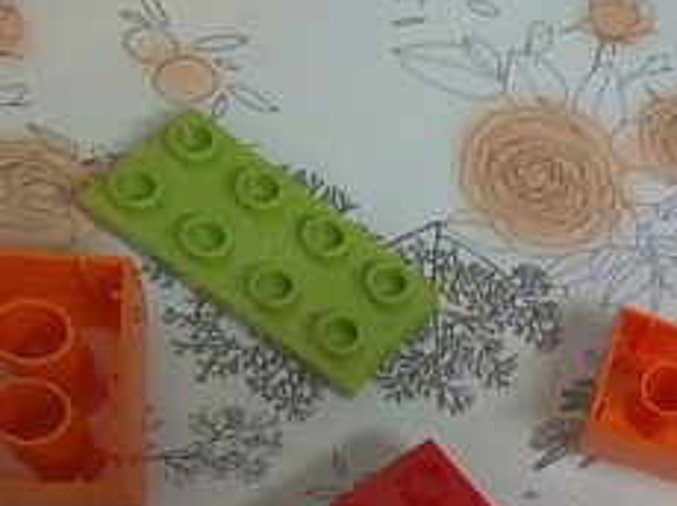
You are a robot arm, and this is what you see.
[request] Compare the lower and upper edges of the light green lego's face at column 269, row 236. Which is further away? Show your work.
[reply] Normal (right, down, forward): x=0.00, y=-0.42, z=-0.91
Result: Upper.
